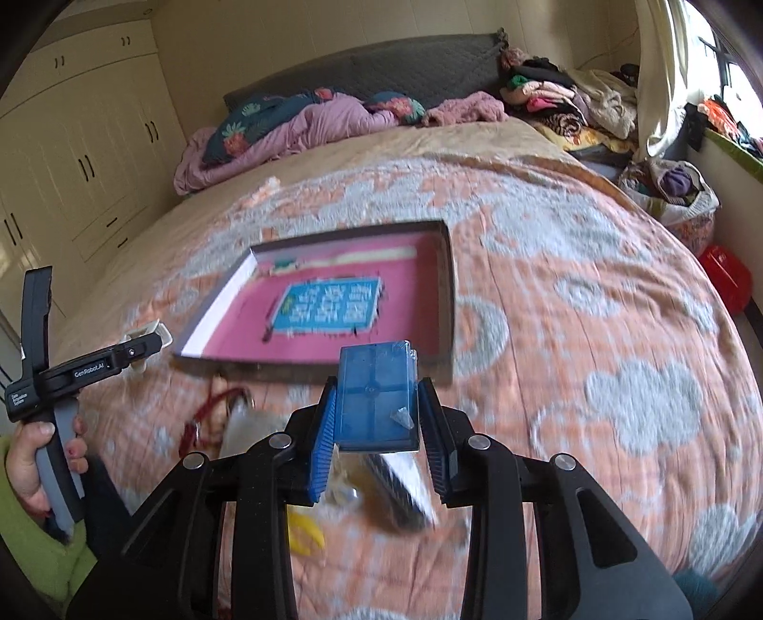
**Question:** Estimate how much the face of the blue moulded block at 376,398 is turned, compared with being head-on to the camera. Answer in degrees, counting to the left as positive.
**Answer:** 7

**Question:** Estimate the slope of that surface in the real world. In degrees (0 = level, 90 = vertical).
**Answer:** 13°.

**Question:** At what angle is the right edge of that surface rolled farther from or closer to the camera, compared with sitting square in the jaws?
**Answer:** Closer to the camera by 7°.

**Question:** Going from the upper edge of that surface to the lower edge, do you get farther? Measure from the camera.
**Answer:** No.

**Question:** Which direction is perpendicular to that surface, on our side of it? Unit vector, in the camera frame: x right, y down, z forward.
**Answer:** (-0.11, -0.57, -0.82)

